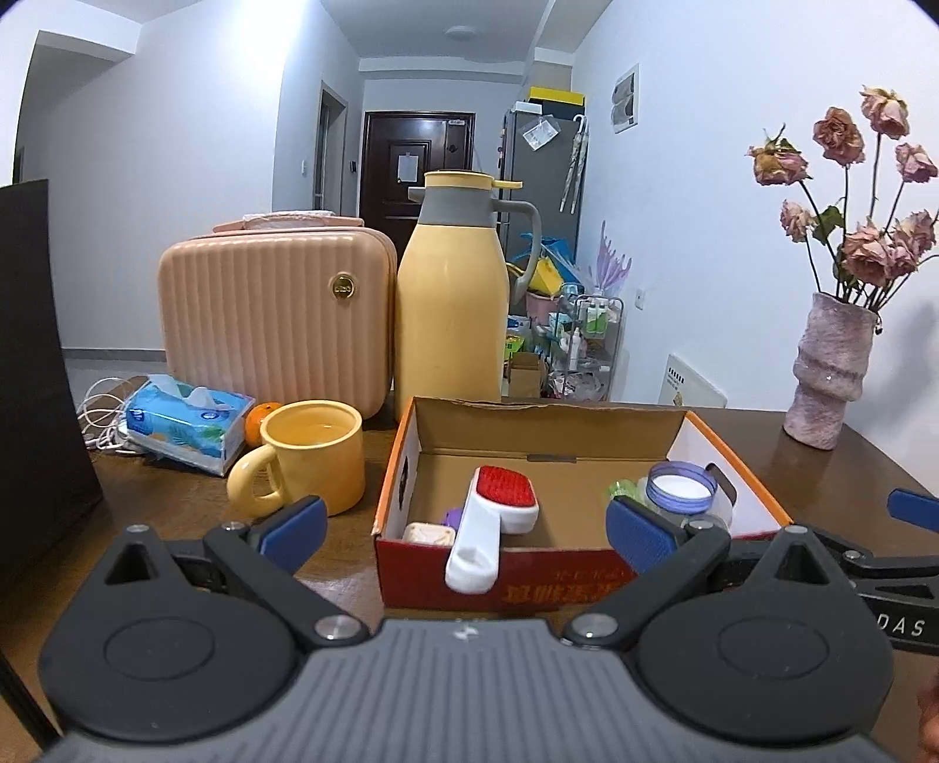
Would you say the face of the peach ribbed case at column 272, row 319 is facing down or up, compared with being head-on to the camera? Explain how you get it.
Normal (right, down, forward): [0.07, 0.36, -0.93]
Result: Down.
